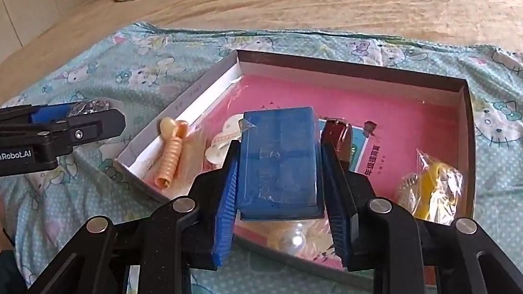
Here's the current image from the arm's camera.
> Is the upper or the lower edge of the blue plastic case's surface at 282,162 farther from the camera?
The upper edge
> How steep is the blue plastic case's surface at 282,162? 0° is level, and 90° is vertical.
18 degrees
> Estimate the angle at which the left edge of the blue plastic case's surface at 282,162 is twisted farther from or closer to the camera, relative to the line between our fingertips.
11 degrees farther from the camera
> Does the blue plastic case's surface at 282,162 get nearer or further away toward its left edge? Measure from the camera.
Further away
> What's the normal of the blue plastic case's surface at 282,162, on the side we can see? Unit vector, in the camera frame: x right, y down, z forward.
x=-0.24, y=-0.41, z=-0.88
